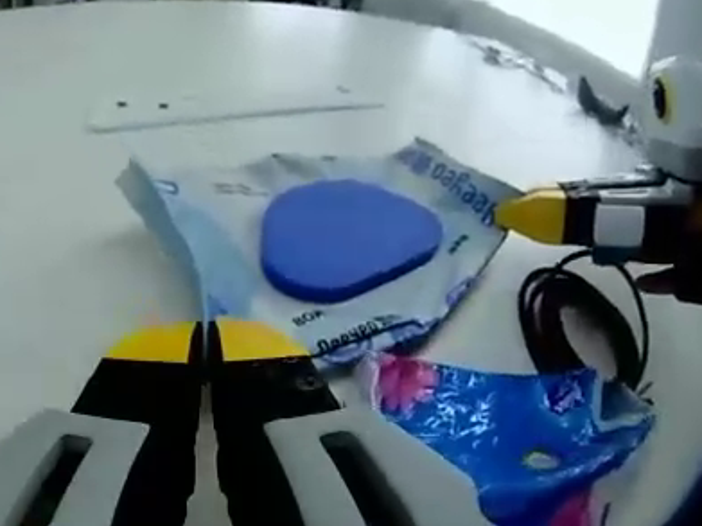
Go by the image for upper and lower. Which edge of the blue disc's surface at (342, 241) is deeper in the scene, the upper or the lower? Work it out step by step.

Normal (right, down, forward): [0.31, -0.66, -0.68]
Result: the upper edge

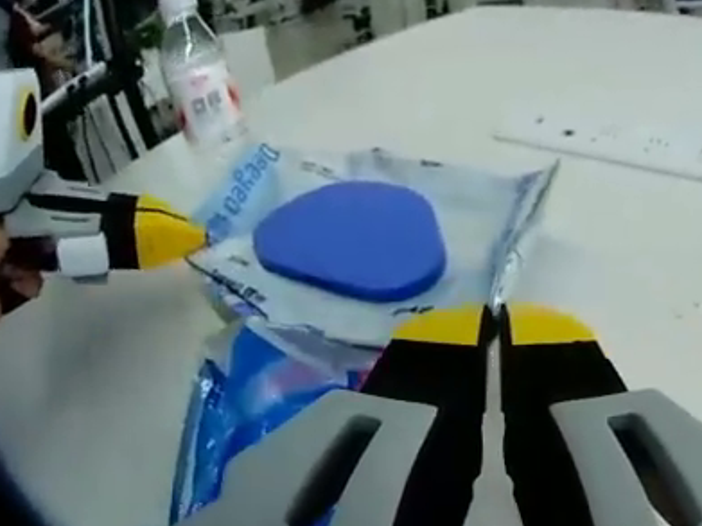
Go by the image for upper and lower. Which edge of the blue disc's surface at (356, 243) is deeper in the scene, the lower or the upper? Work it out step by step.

Normal (right, down, forward): [-0.34, -0.65, -0.68]
Result: the upper edge

